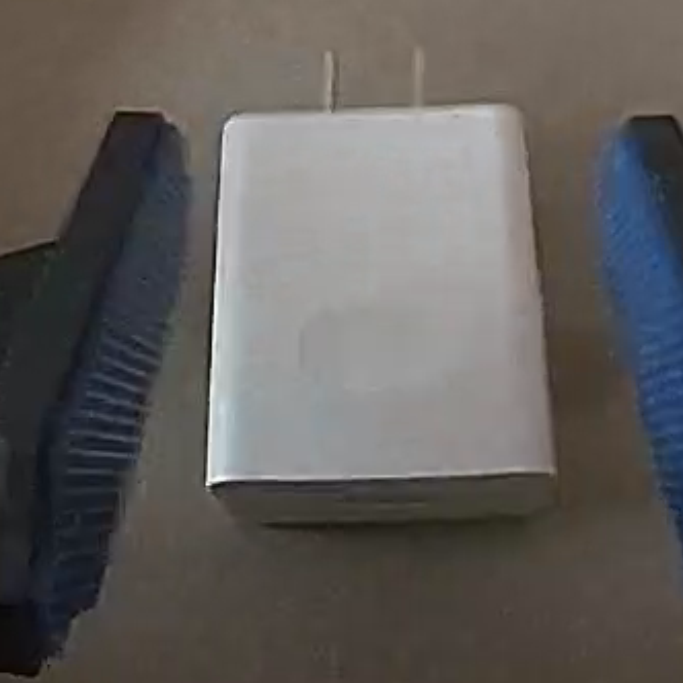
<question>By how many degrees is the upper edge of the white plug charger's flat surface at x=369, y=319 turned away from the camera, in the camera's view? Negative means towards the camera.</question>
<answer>21</answer>
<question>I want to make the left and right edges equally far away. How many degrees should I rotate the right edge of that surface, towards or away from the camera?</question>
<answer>Turn it away from the camera by 2 deg.</answer>
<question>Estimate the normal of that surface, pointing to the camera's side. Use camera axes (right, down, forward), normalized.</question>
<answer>x=-0.06, y=-0.34, z=-0.94</answer>
